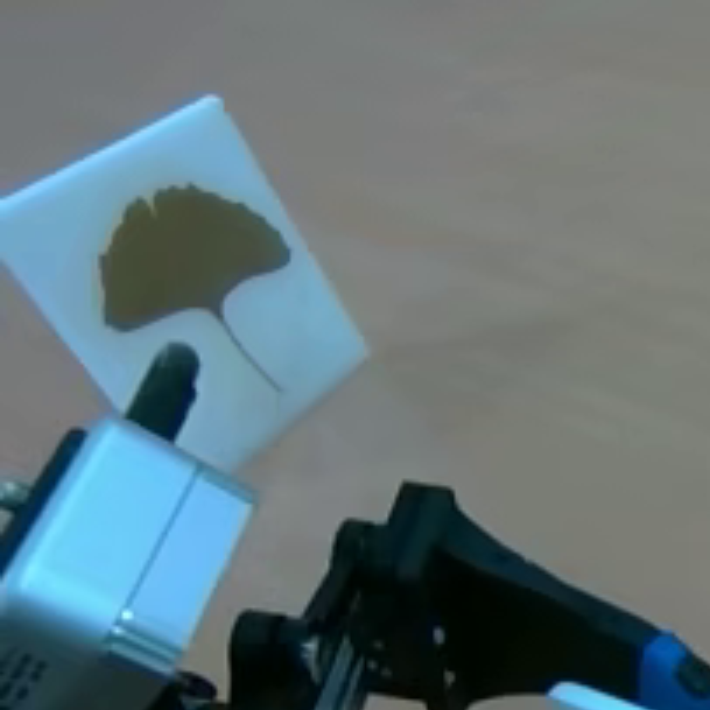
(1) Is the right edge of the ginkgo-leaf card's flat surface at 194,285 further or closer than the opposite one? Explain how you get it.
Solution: Normal (right, down, forward): (0.65, 0.17, -0.75)
Result: Further
